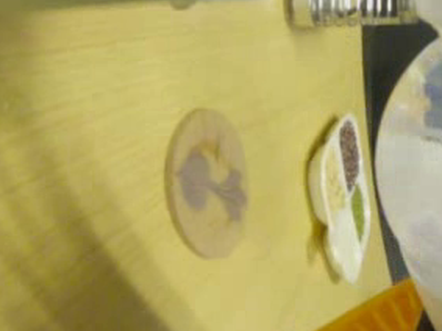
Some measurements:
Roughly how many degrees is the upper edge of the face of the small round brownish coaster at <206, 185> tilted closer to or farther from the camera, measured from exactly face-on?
7° farther
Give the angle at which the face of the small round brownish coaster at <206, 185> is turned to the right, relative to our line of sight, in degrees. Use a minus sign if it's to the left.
59
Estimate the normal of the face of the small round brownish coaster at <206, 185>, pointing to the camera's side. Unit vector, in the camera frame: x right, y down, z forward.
x=0.87, y=-0.07, z=-0.48
